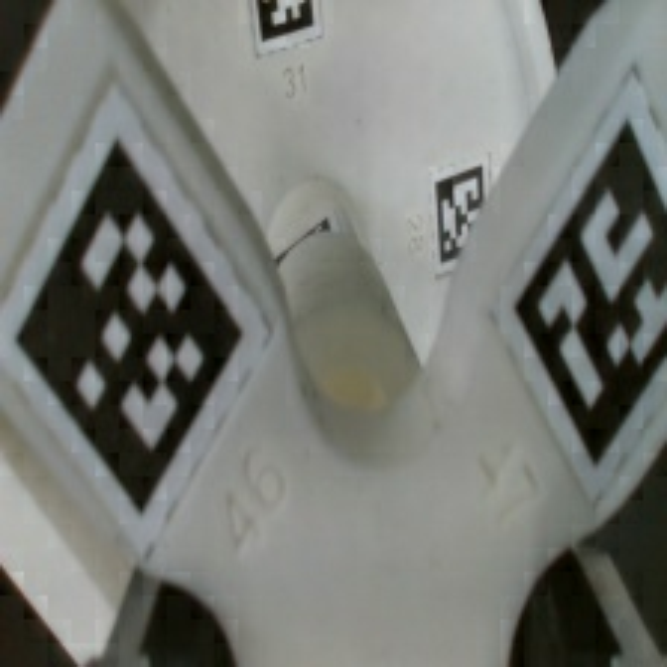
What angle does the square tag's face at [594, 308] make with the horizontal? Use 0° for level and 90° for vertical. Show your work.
Normal (right, down, forward): (0.05, 0.36, -0.93)
Up: (0.12, 0.29, -0.95)
Result: 6°
